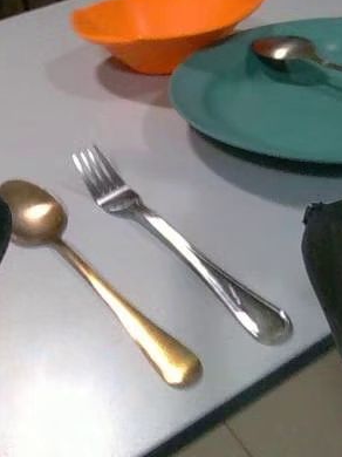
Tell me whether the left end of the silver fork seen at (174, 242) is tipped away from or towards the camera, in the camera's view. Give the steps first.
Ends: left (72, 155); right (286, 339)
Axis, right to left (right, down, forward): [-0.61, -0.51, 0.60]
Result: away

